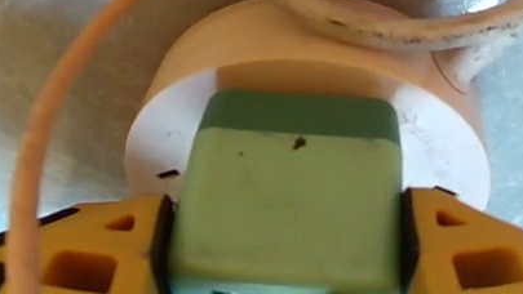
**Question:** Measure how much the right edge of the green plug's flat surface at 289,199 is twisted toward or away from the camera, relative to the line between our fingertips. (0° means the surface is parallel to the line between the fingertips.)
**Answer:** Away from the camera by 1 degree

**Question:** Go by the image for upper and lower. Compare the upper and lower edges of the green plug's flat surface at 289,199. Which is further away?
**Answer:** The upper edge

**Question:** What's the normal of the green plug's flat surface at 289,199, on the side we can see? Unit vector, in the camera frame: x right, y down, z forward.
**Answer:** (-0.01, -0.75, -0.66)

